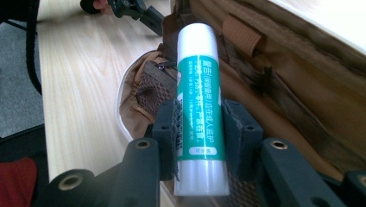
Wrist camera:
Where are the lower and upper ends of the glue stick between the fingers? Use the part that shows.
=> [202, 195] and [196, 23]
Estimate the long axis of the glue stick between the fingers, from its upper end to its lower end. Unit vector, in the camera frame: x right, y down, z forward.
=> x=-0.01, y=0.90, z=-0.44
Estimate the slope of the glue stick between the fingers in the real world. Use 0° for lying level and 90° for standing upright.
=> 6°.
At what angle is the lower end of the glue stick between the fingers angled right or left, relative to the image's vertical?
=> 2° right.
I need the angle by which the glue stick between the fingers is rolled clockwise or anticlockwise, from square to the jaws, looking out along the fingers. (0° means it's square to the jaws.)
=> 0°.
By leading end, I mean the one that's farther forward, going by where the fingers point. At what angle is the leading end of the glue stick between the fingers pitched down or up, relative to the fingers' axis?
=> 47° up.
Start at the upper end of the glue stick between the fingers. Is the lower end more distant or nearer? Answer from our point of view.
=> Nearer.
